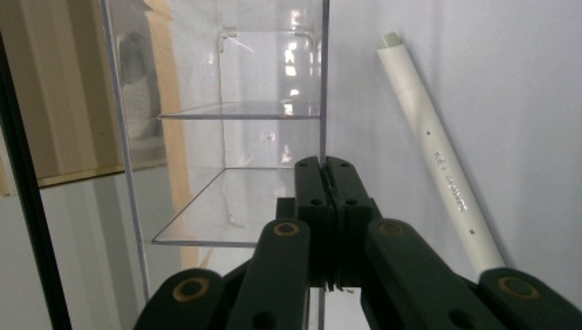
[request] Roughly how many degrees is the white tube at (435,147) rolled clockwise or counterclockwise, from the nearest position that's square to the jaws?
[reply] 25 degrees counterclockwise
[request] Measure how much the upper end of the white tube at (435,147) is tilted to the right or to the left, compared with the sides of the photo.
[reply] 25 degrees to the left
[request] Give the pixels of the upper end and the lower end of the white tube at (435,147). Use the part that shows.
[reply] (383,36) and (492,271)
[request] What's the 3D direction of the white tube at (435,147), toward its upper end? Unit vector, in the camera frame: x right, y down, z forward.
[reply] [-0.39, -0.92, 0.07]
